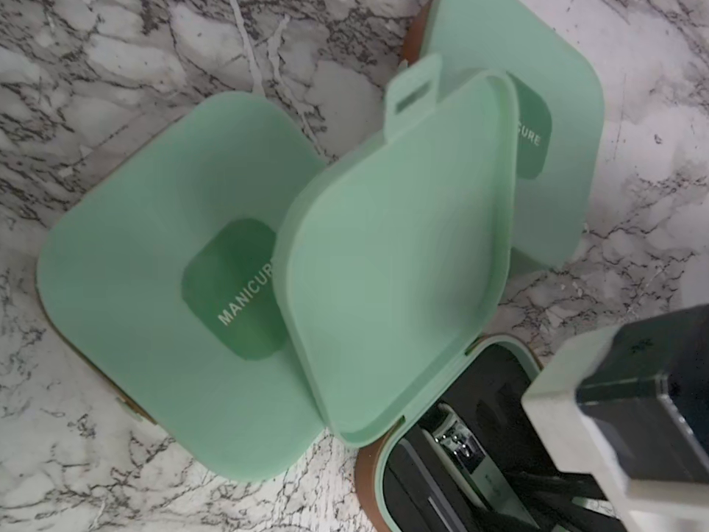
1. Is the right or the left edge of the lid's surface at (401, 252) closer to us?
the left edge
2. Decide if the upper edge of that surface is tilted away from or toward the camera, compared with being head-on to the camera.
toward
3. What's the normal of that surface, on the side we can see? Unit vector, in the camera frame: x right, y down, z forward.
[0.59, 0.35, -0.73]
